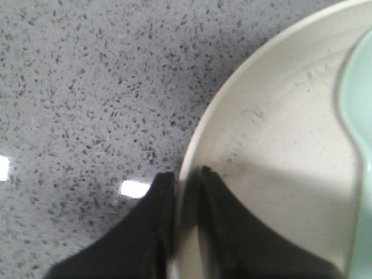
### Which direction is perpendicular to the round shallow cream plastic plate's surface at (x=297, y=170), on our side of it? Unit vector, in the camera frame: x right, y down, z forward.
x=-0.09, y=0.04, z=-1.00

